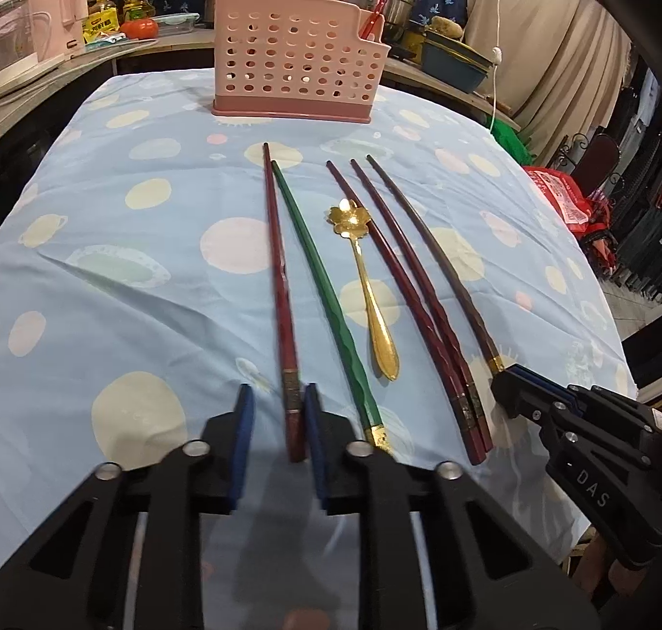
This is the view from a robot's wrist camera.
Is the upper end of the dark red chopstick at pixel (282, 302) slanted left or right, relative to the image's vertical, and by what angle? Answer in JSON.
{"direction": "left", "degrees": 6}
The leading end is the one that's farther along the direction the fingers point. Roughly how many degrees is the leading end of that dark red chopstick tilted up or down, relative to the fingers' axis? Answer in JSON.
{"direction": "up", "degrees": 45}
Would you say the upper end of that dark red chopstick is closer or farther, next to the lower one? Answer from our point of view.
Farther.
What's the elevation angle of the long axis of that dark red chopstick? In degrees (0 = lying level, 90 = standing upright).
0 deg.
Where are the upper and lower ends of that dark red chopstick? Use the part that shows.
(265, 143) and (298, 462)
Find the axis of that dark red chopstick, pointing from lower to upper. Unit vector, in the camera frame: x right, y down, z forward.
[-0.16, -0.87, 0.46]
